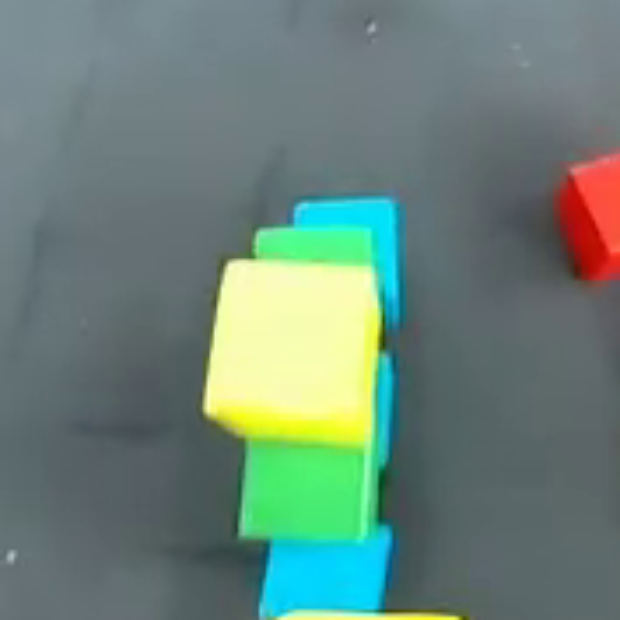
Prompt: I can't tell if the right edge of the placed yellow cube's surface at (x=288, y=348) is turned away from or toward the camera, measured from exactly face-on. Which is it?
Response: toward

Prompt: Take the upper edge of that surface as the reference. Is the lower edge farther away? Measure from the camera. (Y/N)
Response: N

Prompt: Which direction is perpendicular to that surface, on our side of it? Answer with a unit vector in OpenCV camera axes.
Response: (-0.12, -0.35, -0.93)

